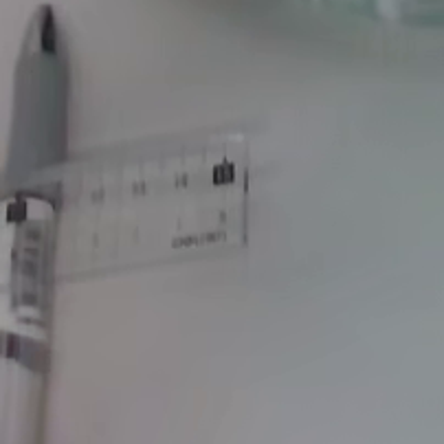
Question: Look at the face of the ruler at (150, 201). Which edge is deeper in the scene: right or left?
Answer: left

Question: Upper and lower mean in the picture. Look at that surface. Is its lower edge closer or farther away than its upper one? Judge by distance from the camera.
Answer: closer

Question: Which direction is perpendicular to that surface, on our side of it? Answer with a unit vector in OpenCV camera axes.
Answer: x=-0.36, y=-0.38, z=-0.85

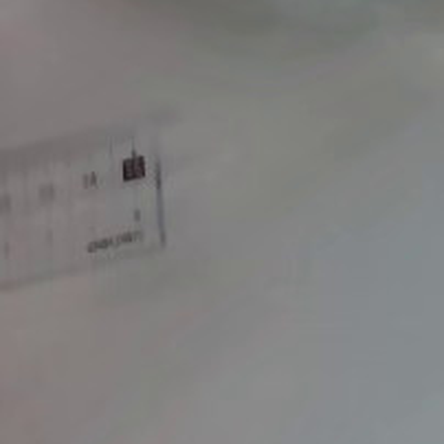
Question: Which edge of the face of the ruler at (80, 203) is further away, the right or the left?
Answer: left

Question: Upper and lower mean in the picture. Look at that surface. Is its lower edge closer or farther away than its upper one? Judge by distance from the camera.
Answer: closer

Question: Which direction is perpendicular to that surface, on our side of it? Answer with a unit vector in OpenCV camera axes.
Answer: x=-0.38, y=-0.36, z=-0.85

